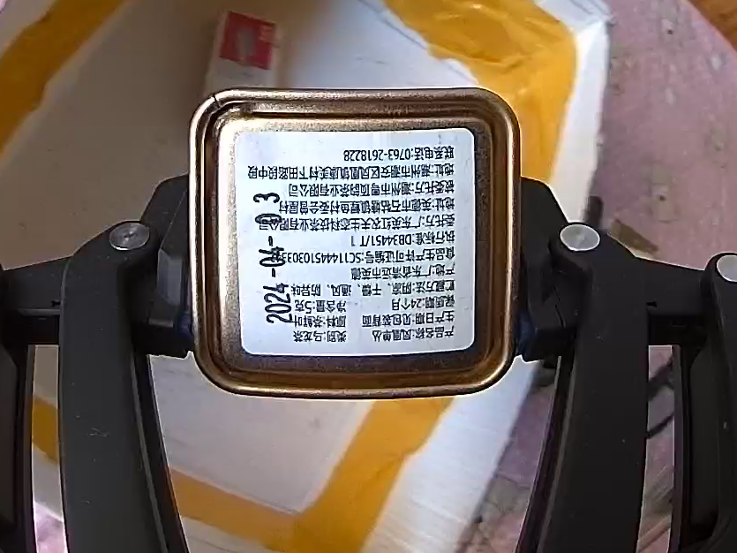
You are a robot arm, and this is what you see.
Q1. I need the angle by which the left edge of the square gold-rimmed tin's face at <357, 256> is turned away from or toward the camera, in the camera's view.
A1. 4° toward.

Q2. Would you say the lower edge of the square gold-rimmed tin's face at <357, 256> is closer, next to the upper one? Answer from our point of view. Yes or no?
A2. No.

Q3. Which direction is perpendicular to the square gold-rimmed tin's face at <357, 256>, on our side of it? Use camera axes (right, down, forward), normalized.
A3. [0.08, 0.24, -0.97]

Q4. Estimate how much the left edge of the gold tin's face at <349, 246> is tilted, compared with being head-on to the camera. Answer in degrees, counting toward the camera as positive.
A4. 3

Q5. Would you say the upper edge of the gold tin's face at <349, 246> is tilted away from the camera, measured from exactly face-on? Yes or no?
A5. No.

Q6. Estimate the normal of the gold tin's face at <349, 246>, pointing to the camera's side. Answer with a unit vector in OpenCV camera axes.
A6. [0.08, 0.24, -0.97]

